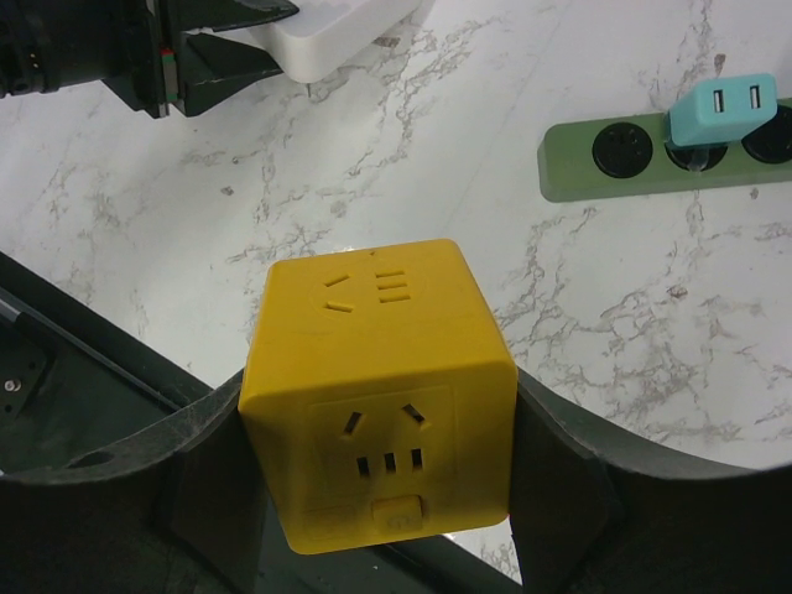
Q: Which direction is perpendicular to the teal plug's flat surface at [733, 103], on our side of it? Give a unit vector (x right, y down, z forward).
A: (-0.15, -0.02, -0.99)
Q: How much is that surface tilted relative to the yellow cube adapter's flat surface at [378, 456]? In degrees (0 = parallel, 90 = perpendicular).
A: 32 degrees
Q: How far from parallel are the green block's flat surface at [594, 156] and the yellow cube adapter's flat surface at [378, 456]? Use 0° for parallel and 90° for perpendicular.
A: 36 degrees
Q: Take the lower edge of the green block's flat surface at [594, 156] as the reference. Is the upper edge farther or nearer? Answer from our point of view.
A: Farther
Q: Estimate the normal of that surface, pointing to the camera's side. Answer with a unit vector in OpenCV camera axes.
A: (-0.19, -0.07, -0.98)
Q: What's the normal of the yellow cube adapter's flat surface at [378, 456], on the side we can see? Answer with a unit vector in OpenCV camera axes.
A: (0.12, 0.45, -0.89)
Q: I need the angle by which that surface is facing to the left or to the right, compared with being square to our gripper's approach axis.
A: 7 degrees to the right
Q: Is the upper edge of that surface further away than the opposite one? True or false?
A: False
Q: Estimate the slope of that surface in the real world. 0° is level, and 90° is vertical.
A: 34 degrees
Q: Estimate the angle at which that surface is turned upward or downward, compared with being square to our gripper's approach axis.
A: 23 degrees upward
